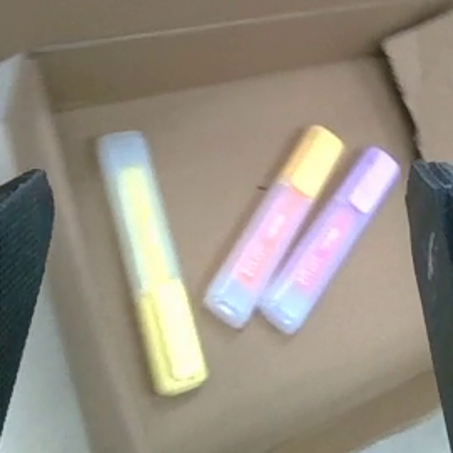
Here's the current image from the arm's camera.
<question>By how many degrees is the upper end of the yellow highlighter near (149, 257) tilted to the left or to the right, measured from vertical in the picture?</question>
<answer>left by 14°</answer>
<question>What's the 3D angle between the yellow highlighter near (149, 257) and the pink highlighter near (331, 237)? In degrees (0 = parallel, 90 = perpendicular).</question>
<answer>54°</answer>
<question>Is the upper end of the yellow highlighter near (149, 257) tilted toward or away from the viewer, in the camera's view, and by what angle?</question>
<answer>away by 12°</answer>
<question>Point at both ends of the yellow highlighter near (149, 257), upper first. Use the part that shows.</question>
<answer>(118, 132) and (184, 392)</answer>
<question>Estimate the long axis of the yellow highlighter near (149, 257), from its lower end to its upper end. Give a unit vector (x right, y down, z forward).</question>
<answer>[-0.29, -0.93, 0.21]</answer>
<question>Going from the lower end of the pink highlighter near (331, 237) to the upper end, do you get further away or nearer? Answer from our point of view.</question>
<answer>further away</answer>
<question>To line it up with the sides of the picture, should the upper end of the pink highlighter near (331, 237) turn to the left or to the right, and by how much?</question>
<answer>turn it left by 33°</answer>
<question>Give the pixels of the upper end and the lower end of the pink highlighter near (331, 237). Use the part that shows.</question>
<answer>(385, 152) and (274, 326)</answer>
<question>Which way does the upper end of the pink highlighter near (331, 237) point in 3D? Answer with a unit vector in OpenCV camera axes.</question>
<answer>[0.55, -0.70, 0.45]</answer>
